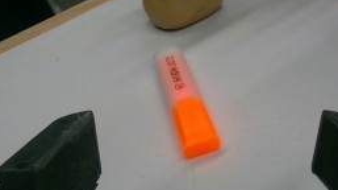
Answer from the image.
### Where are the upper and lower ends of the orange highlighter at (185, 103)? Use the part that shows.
(166, 49) and (204, 154)

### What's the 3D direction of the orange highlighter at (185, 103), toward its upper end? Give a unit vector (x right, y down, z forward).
[-0.18, -0.59, 0.79]

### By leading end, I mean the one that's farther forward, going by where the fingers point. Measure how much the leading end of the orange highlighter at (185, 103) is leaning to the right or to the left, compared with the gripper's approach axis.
left by 16°

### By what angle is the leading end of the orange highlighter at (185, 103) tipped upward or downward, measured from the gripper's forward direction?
up by 30°

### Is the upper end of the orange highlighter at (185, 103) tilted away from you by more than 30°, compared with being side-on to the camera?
yes

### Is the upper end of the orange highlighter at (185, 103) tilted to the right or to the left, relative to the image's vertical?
left

